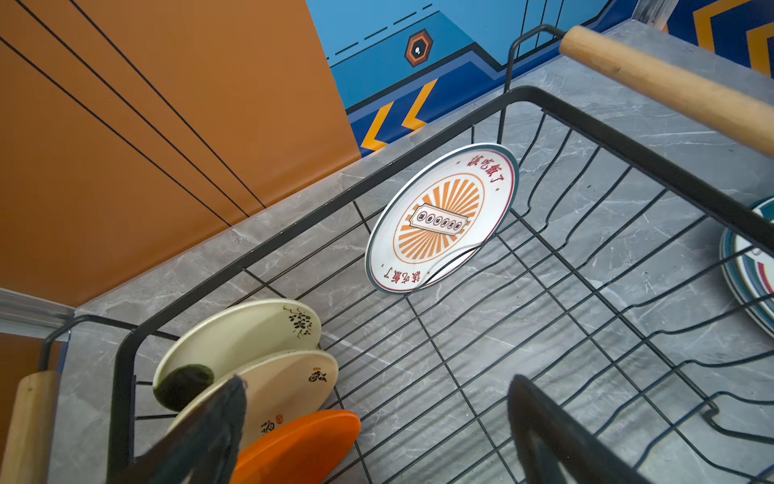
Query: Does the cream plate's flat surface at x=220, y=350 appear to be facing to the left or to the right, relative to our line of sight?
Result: To the right.
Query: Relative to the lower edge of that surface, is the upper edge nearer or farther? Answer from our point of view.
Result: Nearer.
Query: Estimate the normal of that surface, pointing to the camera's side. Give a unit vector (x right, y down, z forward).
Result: (0.68, 0.48, -0.56)
